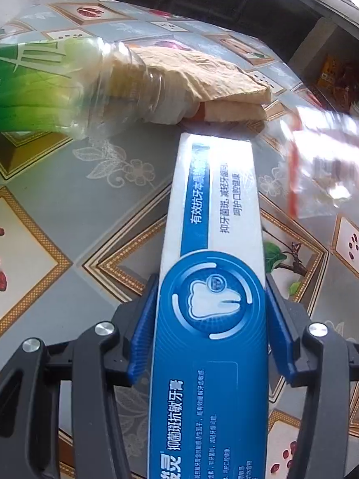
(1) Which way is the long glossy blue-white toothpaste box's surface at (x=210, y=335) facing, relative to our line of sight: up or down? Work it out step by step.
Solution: Normal (right, down, forward): x=-0.02, y=-0.52, z=-0.85
Result: Up
